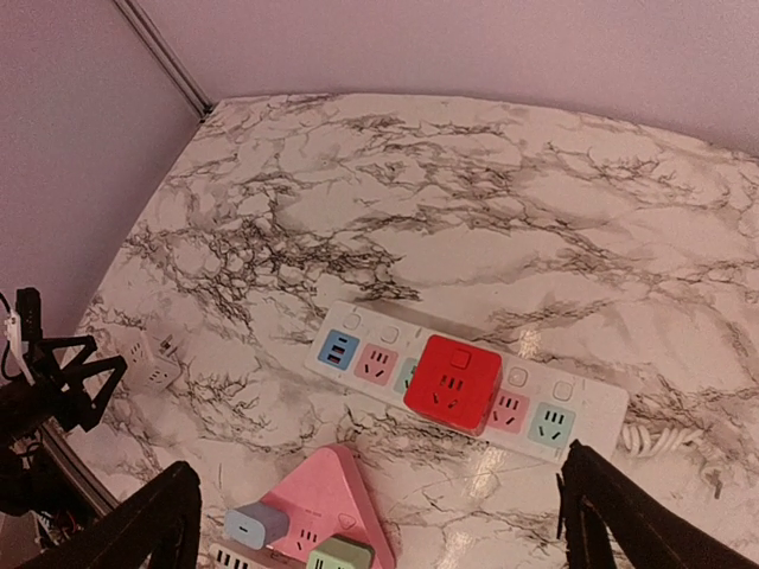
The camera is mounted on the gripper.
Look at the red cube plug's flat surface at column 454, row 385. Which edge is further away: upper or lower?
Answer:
Upper
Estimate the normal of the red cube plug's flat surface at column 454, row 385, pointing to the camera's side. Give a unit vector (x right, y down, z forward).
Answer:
[-0.29, -0.44, -0.85]
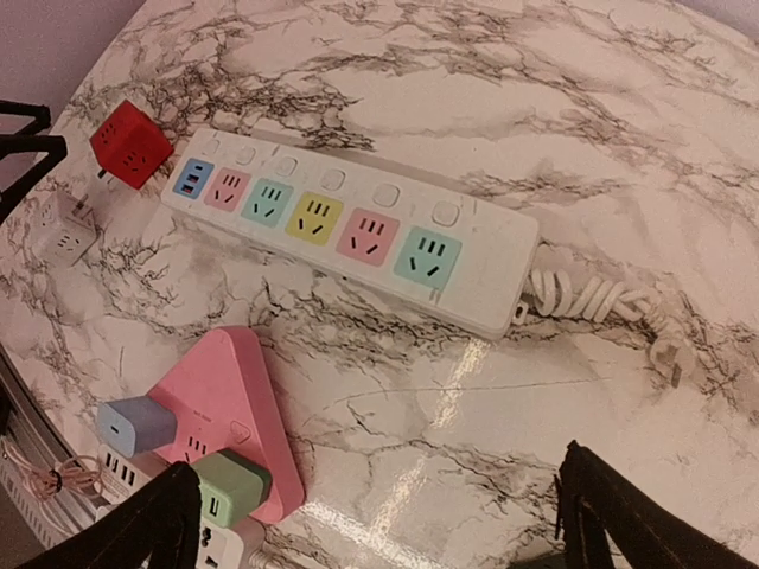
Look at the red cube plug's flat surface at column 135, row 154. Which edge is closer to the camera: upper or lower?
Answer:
Upper
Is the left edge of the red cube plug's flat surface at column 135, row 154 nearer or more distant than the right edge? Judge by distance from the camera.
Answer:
Nearer
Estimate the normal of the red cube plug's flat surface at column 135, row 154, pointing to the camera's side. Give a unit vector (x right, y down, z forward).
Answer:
[0.64, 0.67, -0.38]
